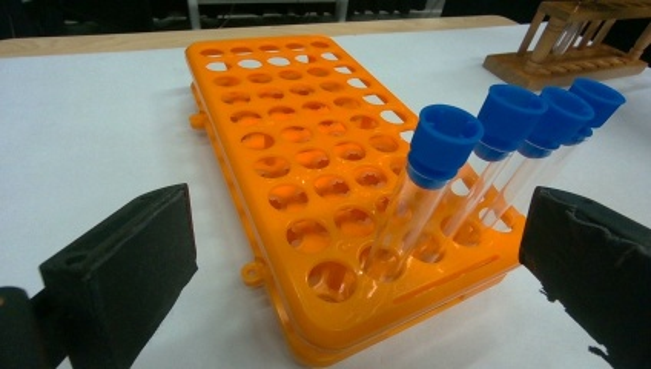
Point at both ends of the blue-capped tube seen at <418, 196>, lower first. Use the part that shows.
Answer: <376, 280> and <460, 109>
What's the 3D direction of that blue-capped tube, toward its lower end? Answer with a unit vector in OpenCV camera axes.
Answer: x=-0.09, y=0.64, z=0.76
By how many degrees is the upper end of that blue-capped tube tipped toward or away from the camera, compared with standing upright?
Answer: 5° toward
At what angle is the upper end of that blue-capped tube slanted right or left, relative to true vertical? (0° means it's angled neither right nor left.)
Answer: 1° right
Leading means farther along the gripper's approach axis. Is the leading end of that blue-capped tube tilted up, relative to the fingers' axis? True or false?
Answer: False
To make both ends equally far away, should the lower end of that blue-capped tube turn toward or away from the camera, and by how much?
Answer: Turn it 52° toward the camera
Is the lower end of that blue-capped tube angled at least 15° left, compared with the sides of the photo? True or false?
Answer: True
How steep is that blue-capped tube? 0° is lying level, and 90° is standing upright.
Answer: 85°
